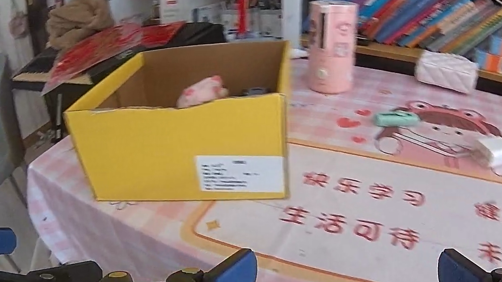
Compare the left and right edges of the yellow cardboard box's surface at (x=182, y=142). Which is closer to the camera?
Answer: The right edge
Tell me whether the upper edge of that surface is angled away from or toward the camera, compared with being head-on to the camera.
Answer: Toward the camera
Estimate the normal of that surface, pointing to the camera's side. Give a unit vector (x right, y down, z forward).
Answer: [-0.10, 0.51, -0.86]
